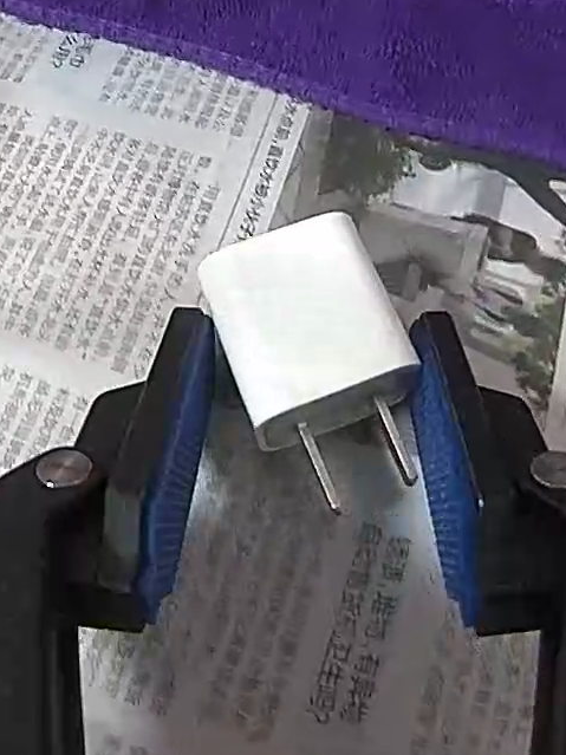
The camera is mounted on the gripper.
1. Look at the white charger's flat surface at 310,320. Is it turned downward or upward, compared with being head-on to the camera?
upward
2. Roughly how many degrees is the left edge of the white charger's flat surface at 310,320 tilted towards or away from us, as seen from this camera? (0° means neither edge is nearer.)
away from us by 2 degrees
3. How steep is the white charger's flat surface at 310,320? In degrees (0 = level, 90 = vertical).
2 degrees
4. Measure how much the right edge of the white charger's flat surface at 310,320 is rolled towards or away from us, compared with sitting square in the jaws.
towards us by 2 degrees
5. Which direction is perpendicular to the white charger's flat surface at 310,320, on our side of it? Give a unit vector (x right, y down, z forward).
x=-0.06, y=-0.30, z=-0.95
